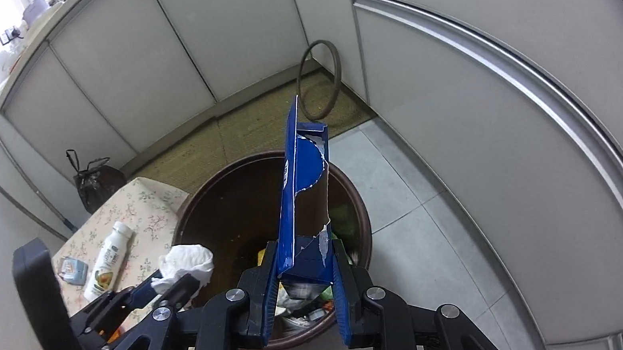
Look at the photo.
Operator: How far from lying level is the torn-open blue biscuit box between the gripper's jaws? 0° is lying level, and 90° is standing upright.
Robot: 7°.
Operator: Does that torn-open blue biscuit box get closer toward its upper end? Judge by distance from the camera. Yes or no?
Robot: No.
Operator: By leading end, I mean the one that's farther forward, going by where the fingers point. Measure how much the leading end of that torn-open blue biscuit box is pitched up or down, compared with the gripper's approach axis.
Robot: Up by 50°.
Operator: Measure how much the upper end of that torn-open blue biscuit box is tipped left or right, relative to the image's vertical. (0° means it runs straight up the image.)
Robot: Right by 2°.
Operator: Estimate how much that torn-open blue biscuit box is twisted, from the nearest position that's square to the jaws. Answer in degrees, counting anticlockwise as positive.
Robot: -3
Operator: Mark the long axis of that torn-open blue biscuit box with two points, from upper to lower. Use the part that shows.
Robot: column 310, row 96 and column 302, row 297
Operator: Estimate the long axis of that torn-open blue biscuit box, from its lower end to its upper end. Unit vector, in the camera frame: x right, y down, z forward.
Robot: [0.03, -0.88, 0.47]
